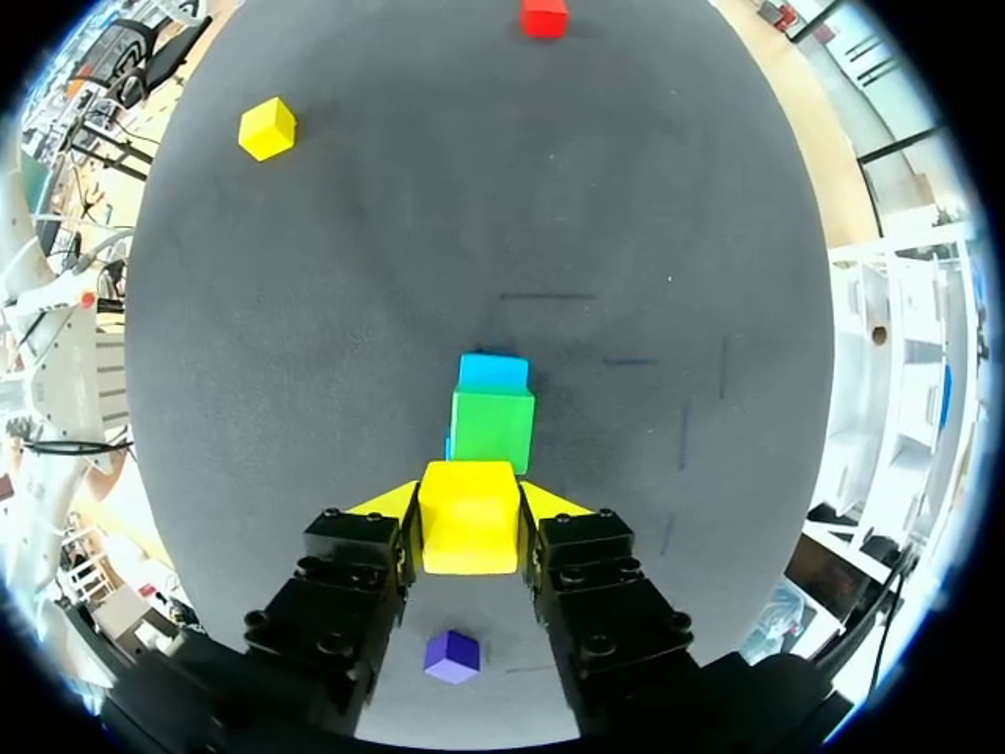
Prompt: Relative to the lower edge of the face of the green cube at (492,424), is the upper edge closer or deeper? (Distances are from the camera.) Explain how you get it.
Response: Normal (right, down, forward): x=0.07, y=0.13, z=-0.99
Result: Closer.

